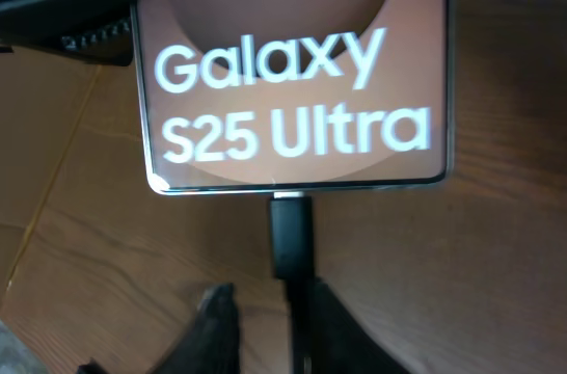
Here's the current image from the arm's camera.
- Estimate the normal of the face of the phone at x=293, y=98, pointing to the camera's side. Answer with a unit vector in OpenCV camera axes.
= x=-0.12, y=0.15, z=-0.98
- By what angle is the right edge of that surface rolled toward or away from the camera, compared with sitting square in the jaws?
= Toward by 11°.
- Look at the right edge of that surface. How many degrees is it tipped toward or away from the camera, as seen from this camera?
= Toward by 5°.
